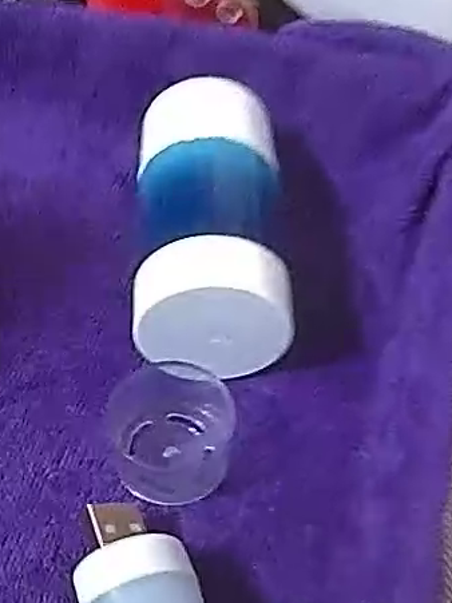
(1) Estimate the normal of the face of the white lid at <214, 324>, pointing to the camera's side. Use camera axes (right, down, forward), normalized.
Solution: (0.01, 0.73, -0.69)
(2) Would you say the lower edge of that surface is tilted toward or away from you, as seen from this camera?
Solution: away
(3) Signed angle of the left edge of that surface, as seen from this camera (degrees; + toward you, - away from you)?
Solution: 0
